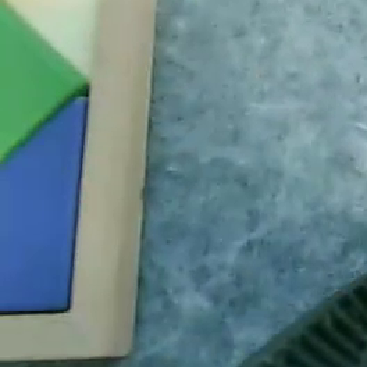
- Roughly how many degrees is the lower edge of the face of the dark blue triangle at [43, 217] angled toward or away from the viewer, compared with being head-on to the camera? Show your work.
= Normal (right, down, forward): [-0.36, -0.19, -0.91]
Result: toward the viewer by 10 deg
